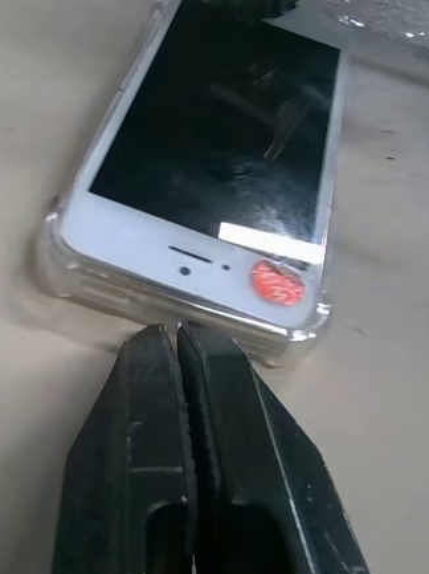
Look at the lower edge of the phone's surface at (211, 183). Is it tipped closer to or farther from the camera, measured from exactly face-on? Closer.
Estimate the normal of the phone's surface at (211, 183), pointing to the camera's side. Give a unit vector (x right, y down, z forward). x=0.32, y=-0.56, z=-0.76
